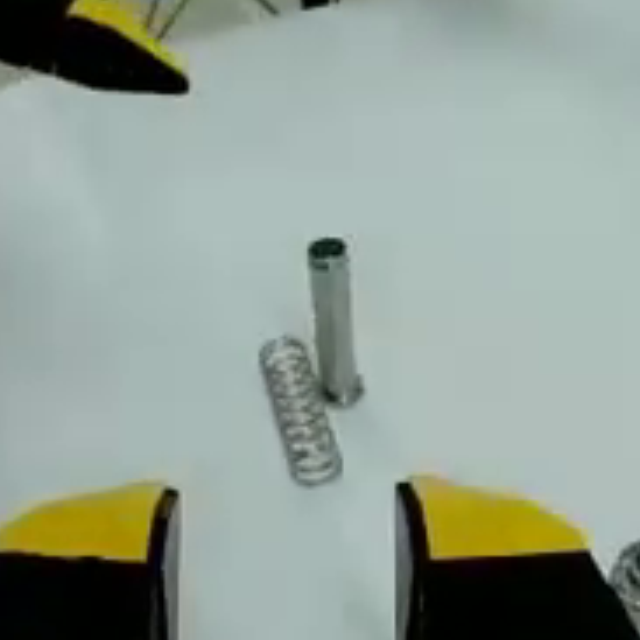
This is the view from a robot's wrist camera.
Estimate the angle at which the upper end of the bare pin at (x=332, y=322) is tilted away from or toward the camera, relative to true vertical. Toward by 2°.
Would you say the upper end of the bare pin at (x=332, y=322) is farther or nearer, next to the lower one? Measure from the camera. Nearer.
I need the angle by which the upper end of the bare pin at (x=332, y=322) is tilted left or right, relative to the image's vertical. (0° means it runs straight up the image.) Left by 5°.
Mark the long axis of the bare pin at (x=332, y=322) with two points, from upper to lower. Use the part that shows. (x=325, y=239) and (x=339, y=405)
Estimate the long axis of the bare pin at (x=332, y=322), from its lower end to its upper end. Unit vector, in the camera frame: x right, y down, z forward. (-0.07, -0.74, -0.67)
